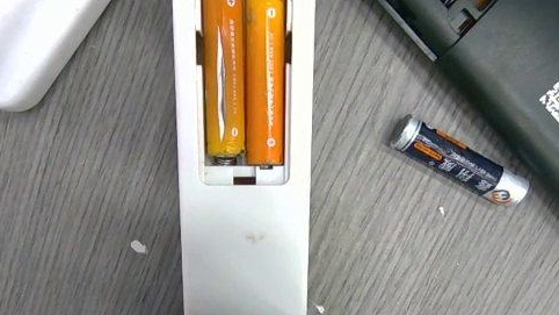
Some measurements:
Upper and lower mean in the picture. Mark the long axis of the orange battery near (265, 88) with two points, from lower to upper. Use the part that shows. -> (263, 165) and (268, 0)
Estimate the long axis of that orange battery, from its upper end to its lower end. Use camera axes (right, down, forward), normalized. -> [-0.03, 1.00, -0.03]
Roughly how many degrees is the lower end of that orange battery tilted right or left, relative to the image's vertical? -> left by 2°
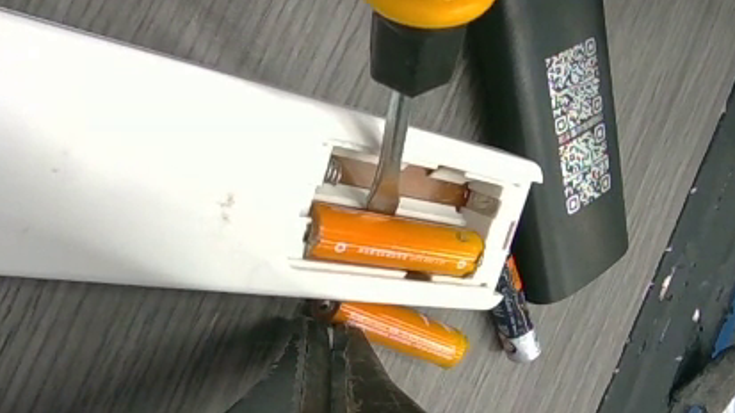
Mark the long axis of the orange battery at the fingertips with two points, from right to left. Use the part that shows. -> (482, 258) and (308, 228)
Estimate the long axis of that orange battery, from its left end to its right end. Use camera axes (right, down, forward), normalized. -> [0.78, 0.16, 0.60]
